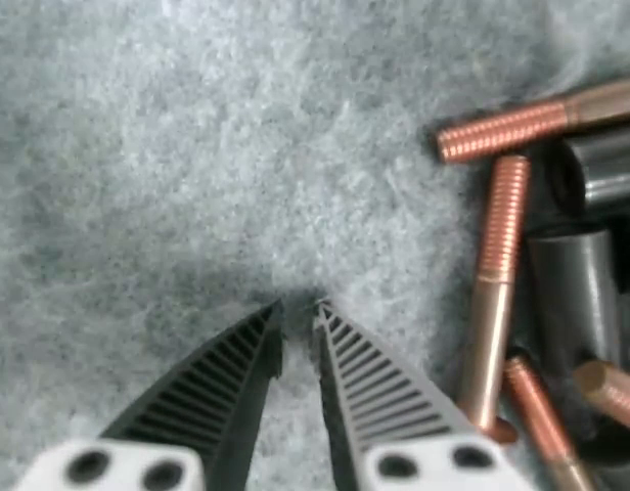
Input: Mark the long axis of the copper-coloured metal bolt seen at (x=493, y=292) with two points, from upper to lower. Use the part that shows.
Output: (x=512, y=155) and (x=475, y=432)
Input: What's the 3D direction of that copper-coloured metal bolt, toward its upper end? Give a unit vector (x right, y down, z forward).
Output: (0.10, -0.99, -0.08)
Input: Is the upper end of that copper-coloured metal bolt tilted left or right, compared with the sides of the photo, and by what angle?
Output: 8 degrees right
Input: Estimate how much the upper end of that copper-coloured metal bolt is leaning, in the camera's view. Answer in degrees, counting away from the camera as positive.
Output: -8
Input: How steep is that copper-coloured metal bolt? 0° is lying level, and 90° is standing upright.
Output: 4 degrees
